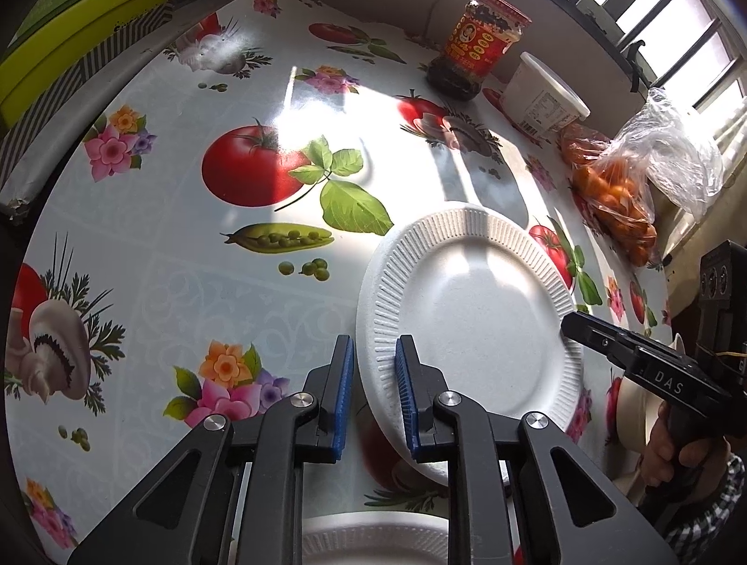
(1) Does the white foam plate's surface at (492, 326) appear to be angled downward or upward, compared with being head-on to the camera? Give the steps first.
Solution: Normal (right, down, forward): (0.31, -0.32, -0.90)
Result: upward
